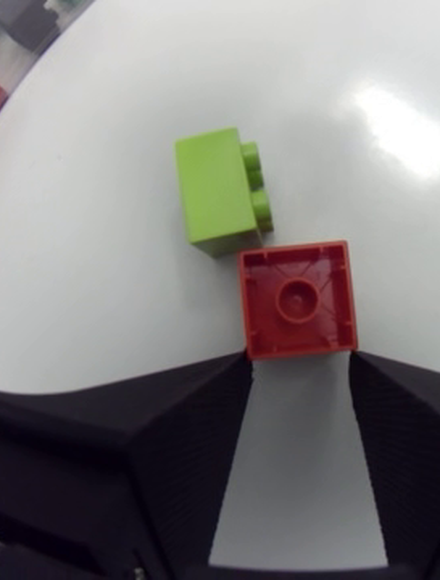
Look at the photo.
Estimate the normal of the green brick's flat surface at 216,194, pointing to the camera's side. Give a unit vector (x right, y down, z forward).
(-0.18, -0.05, -0.98)

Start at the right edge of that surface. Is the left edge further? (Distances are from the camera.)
yes

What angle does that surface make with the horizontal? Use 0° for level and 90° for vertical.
1°

